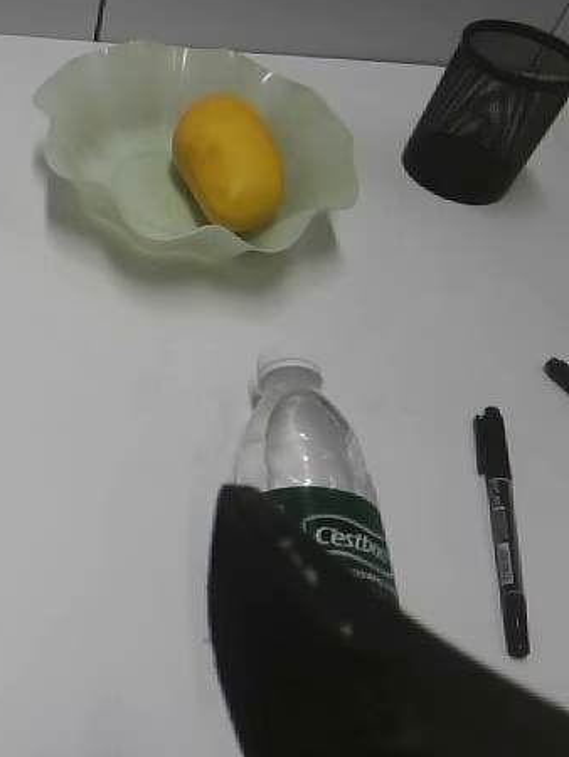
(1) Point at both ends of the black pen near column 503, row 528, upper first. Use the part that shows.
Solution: column 487, row 407 and column 519, row 657
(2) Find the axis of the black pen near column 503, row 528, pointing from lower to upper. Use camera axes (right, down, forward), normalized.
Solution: (0.06, -0.75, 0.66)
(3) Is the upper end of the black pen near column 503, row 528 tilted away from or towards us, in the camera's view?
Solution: away
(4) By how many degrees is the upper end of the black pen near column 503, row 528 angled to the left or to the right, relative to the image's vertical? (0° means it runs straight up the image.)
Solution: 7 degrees left
